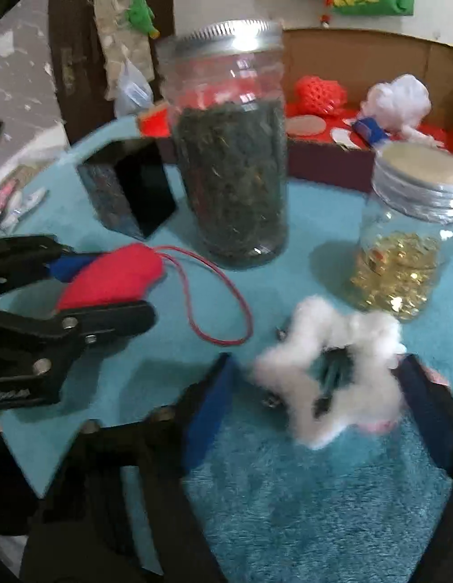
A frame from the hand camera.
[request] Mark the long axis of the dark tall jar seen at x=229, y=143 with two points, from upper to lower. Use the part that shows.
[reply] x=219, y=22 and x=250, y=266
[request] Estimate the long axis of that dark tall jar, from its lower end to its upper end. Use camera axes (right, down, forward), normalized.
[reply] (-0.22, -0.64, -0.73)
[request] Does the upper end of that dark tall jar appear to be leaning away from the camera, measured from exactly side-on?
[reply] Nope
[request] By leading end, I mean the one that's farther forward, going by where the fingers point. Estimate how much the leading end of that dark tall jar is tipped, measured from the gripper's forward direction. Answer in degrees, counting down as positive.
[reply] 56
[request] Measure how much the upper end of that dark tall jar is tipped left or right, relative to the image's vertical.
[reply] 7° left
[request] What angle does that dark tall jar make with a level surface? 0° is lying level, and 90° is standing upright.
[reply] 88°
